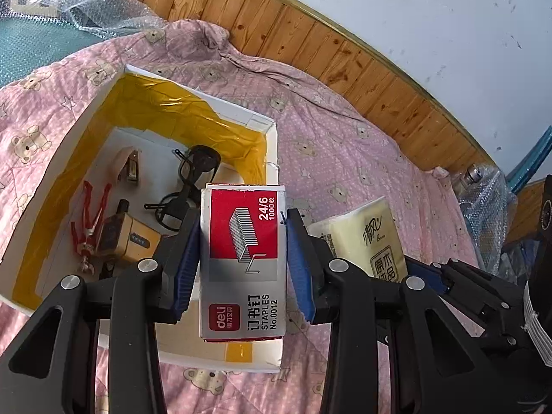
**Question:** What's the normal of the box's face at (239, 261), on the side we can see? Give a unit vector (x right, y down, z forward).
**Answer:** (0.22, -0.12, -0.97)

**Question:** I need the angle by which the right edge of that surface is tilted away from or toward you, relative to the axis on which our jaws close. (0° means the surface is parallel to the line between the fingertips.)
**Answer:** Away from me by 5 degrees.

